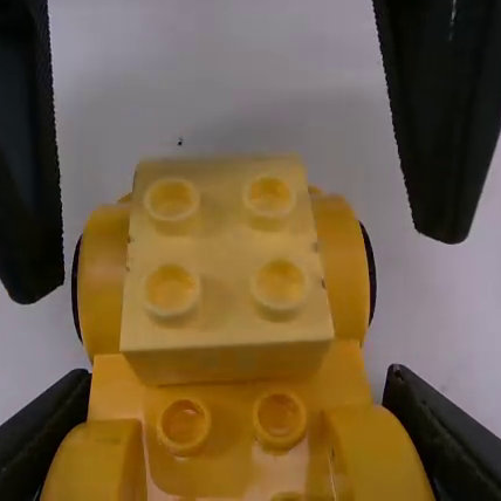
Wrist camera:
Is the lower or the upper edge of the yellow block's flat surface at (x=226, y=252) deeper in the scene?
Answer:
Upper
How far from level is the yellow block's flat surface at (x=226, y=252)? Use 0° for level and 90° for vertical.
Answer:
3°
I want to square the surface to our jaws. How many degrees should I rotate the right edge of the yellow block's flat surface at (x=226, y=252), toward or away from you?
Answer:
Turn it toward me by 1°
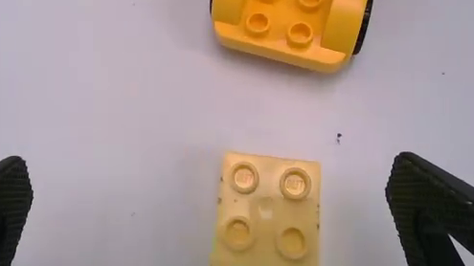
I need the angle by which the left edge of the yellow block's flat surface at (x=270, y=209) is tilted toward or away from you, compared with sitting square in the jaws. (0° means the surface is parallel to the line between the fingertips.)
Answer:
Away by 8°
